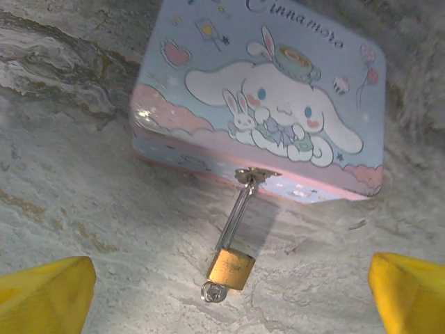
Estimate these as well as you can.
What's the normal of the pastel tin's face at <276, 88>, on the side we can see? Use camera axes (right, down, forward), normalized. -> x=0.32, y=-0.20, z=-0.92
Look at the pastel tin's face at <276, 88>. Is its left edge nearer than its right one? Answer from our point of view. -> yes
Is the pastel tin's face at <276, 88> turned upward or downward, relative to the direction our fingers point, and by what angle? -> 38° upward
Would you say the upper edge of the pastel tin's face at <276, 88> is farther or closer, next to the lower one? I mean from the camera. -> farther
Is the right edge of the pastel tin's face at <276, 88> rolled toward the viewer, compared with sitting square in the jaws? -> no
